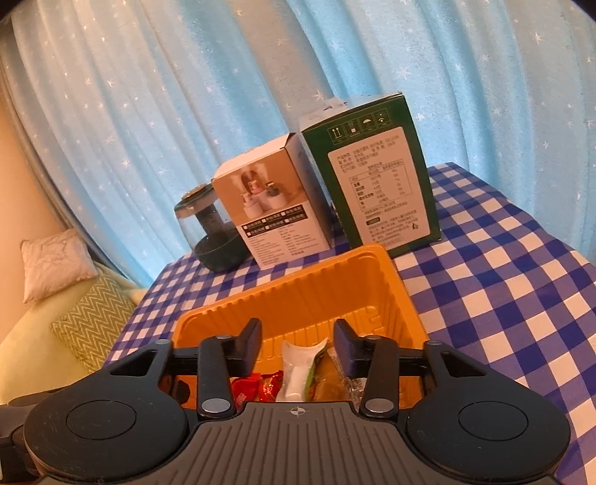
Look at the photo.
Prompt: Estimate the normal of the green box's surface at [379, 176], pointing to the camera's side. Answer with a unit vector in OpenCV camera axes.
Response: [-0.01, 0.49, -0.87]

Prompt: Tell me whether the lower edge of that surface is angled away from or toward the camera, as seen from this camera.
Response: Away.

